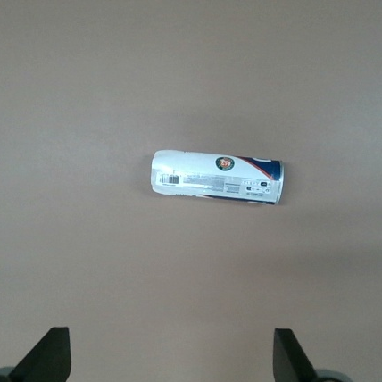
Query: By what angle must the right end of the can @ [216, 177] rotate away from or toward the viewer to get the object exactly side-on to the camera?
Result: Turn it 1° away from the viewer
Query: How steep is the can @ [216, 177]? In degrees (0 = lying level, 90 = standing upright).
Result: 1°
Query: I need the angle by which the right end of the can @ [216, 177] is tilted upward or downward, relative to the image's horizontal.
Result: 6° downward
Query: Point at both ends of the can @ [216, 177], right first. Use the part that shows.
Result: [283, 184] and [151, 170]
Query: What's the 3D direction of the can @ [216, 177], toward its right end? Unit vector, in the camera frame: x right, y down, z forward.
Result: x=0.99, y=0.11, z=-0.08
